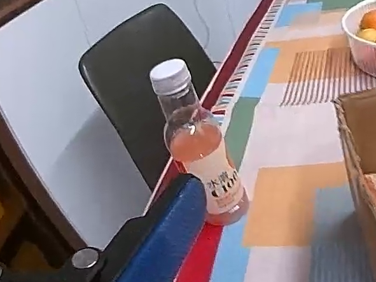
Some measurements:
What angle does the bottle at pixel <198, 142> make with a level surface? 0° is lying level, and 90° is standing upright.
82°
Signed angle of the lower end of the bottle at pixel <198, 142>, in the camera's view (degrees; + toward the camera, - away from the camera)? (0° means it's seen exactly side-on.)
-27
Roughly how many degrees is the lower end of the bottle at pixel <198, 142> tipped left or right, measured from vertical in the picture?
25° right
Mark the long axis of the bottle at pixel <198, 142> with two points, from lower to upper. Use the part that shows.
<238, 220> and <164, 61>
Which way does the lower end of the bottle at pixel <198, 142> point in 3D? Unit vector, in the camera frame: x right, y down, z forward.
x=0.39, y=0.82, z=0.42
